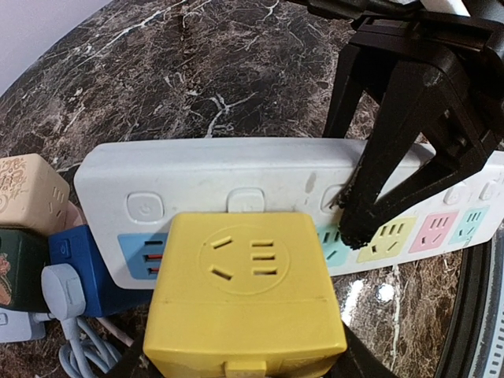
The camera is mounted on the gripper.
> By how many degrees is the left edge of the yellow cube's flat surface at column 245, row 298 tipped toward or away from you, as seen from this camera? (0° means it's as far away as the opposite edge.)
toward by 1 deg
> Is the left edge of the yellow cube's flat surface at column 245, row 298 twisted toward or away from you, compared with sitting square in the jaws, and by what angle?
toward by 2 deg
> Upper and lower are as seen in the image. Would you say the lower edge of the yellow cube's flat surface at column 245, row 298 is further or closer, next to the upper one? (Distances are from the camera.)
closer
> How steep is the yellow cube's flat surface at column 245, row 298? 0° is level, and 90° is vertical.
28 deg
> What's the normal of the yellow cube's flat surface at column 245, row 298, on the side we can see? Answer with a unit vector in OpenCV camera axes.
x=0.03, y=-0.80, z=-0.60
